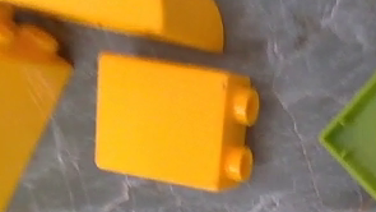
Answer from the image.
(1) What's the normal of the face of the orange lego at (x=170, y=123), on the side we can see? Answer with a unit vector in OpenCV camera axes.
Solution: (-0.49, -0.02, -0.87)
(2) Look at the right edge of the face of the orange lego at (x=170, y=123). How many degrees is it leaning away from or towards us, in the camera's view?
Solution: towards by 31°
